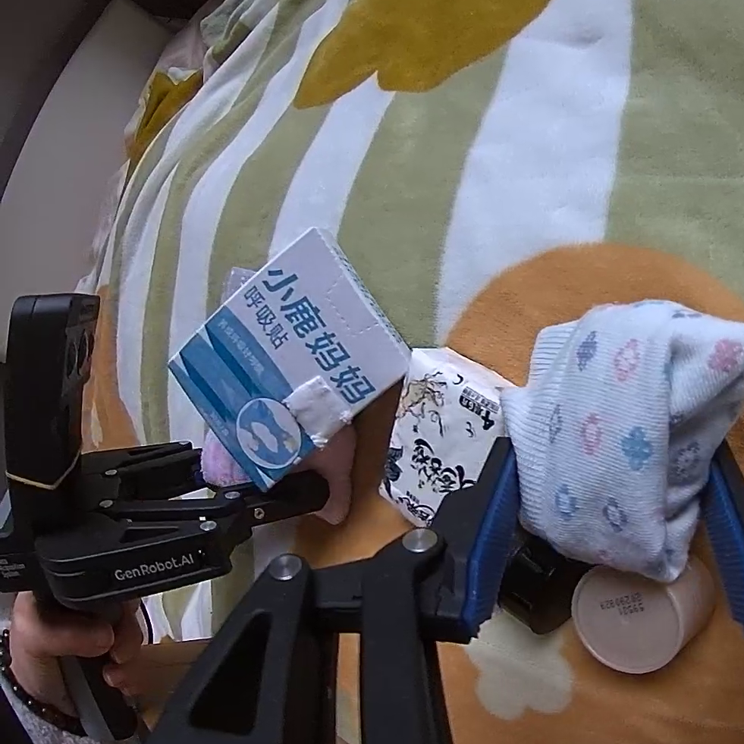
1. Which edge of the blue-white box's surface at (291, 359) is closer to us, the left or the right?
the right edge
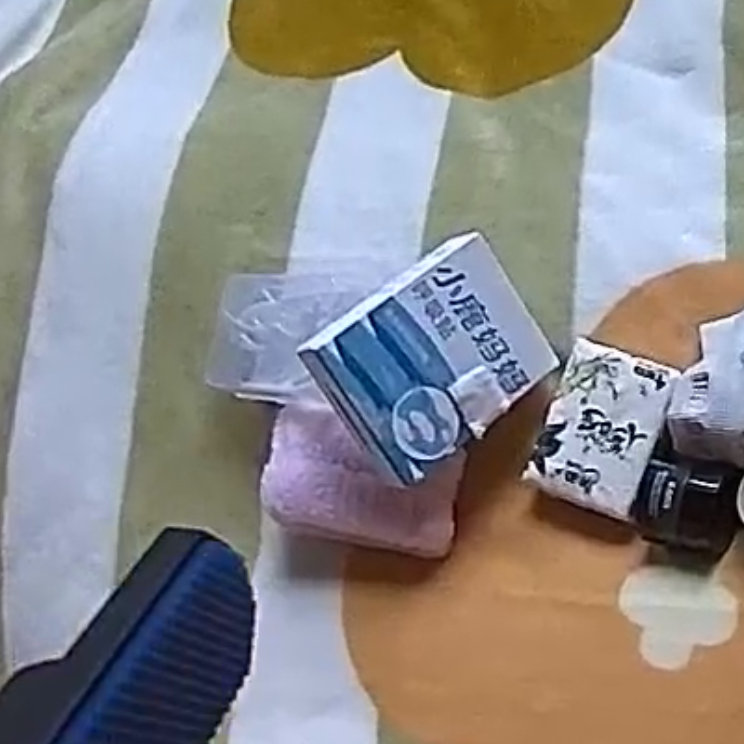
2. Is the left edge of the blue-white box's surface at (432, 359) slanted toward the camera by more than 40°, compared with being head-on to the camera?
no
